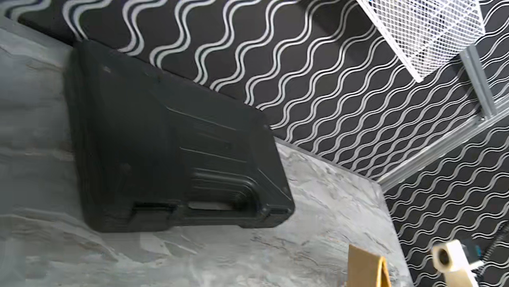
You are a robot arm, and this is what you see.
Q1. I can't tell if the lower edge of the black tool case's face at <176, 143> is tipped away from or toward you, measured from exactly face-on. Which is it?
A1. Toward

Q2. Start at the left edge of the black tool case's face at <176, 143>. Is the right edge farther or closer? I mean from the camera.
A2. Farther

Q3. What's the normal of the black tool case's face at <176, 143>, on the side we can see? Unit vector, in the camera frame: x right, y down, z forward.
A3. (0.56, -0.55, -0.62)

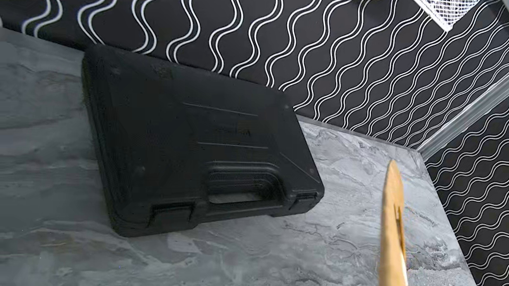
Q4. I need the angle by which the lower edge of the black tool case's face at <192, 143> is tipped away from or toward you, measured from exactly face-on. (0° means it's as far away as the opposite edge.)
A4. 37° toward

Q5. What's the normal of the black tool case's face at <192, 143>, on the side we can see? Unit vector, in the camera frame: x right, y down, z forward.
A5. (0.39, -0.58, -0.72)

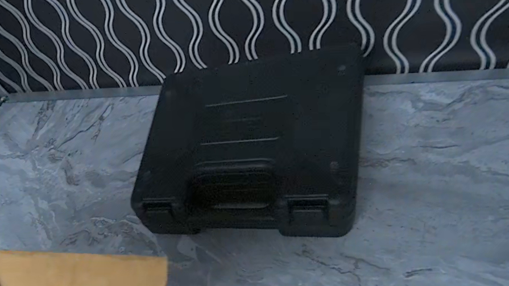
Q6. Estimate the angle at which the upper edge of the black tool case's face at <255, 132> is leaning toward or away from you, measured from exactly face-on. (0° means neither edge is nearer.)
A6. 43° away

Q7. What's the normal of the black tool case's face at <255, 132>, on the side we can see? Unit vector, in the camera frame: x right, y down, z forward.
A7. (-0.21, -0.66, -0.72)

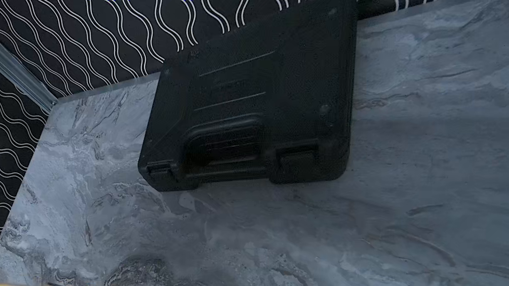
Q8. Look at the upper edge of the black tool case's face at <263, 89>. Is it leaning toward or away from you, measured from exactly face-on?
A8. Away

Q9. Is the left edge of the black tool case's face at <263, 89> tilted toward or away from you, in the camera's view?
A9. Away

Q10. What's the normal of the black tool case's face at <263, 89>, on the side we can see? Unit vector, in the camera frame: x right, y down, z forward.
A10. (-0.26, -0.58, -0.77)

